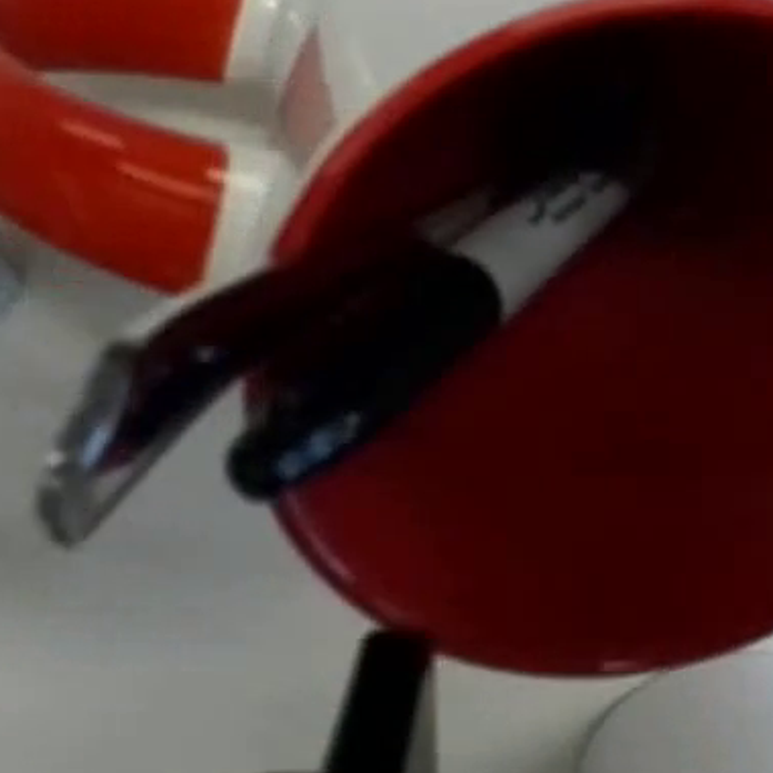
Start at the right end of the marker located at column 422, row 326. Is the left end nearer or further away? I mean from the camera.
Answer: nearer
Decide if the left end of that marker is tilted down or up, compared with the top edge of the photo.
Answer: down
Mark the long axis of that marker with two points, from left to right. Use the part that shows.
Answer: column 231, row 483 and column 615, row 168
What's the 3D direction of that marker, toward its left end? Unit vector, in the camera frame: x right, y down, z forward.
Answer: (-0.47, 0.41, -0.78)
